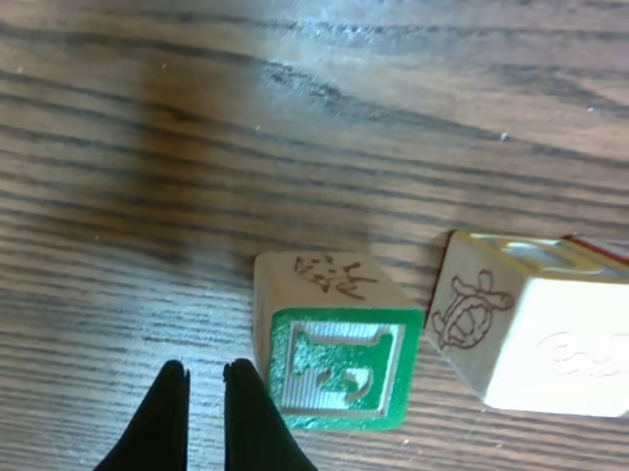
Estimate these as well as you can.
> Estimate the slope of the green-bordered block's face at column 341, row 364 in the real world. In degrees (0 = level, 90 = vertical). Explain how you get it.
Normal (right, down, forward): [0.21, 0.23, -0.95]
Up: [0.22, 0.32, -0.92]
Result: 6 degrees
